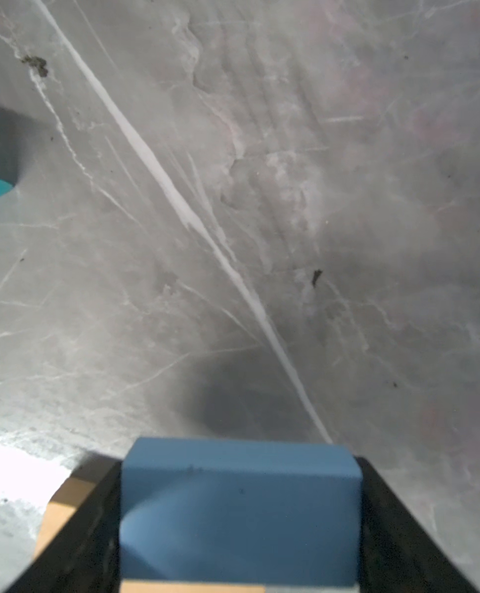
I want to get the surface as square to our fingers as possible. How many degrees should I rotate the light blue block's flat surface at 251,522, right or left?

Turn it 2° left.

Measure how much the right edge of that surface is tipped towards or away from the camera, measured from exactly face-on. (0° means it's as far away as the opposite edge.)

7° away.

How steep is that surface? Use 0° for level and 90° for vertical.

5°.

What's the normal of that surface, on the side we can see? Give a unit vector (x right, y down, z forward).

(0.09, -0.07, -0.99)

